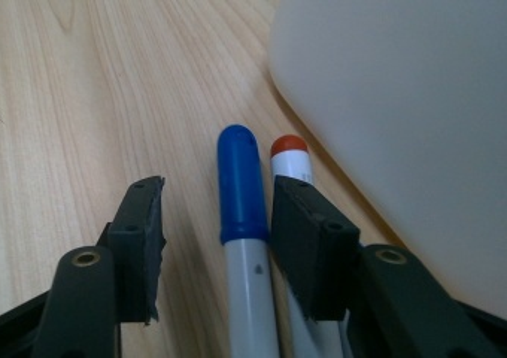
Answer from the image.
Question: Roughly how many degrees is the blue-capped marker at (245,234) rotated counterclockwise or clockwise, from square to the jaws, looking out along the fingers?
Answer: 1° counterclockwise

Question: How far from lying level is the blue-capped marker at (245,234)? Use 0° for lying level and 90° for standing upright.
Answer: 1°

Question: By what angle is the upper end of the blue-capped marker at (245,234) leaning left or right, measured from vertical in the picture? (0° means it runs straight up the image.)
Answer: 4° left

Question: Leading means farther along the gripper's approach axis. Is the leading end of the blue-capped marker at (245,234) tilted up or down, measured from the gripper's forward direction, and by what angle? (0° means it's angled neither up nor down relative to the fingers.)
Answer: 49° up

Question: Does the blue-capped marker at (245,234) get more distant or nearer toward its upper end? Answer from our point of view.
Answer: more distant

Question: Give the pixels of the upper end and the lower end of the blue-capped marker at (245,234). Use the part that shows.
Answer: (236,125) and (254,357)

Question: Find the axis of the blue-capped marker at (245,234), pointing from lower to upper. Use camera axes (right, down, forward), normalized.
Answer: x=-0.09, y=-0.91, z=0.40

